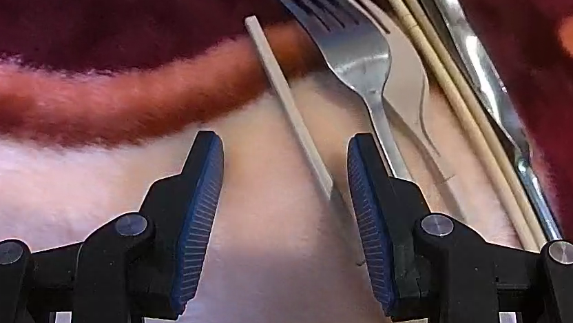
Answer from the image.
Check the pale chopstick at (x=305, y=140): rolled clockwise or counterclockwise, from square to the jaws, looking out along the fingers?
Counterclockwise

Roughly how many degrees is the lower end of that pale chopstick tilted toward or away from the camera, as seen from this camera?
Toward the camera by 7 degrees

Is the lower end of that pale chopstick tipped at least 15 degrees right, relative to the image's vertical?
Yes

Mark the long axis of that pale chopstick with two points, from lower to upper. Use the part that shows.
(x=365, y=262) and (x=247, y=17)

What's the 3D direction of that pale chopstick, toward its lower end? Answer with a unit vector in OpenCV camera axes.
[0.42, 0.91, -0.08]

